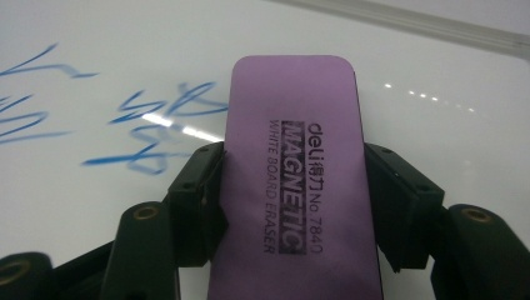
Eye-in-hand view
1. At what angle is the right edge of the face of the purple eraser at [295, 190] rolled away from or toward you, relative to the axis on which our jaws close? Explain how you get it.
Normal (right, down, forward): x=-0.05, y=-0.34, z=-0.94
Line between the fingertips: x=1.00, y=0.01, z=0.01
Result: toward me by 3°
